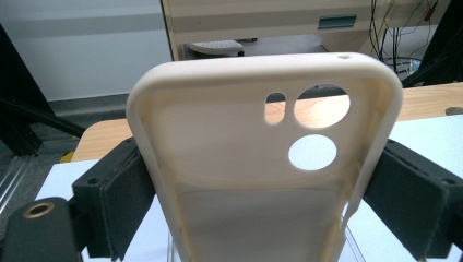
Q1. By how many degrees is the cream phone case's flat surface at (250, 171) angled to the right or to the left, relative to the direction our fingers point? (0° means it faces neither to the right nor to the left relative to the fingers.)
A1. 1° right.

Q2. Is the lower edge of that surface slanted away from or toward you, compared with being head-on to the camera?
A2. Away.

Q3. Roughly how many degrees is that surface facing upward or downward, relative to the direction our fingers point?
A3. 14° down.

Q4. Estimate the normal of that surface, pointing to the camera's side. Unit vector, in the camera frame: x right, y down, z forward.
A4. [0.02, 0.52, -0.86]

